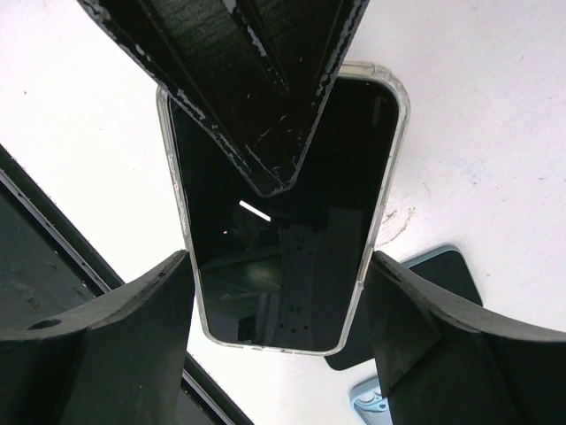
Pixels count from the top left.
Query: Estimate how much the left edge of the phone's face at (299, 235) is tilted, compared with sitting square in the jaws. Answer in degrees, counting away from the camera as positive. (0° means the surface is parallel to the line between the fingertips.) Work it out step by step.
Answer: Normal (right, down, forward): (-0.03, 0.60, -0.80)
Line between the fingertips: (1.00, 0.00, 0.00)
Result: 1
